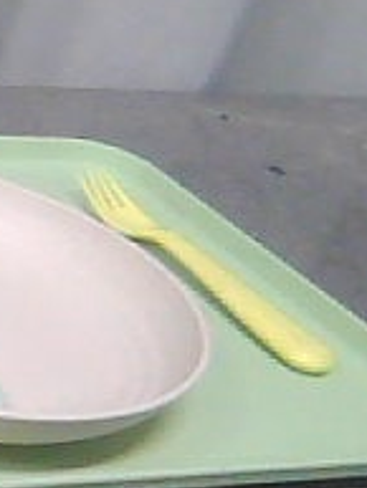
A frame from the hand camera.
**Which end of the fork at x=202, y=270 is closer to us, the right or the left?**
The right end

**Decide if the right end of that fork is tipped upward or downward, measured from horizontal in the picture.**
Down

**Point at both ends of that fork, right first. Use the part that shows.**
x=329, y=368 and x=82, y=178

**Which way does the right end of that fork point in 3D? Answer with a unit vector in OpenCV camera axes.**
[0.57, 0.48, -0.66]

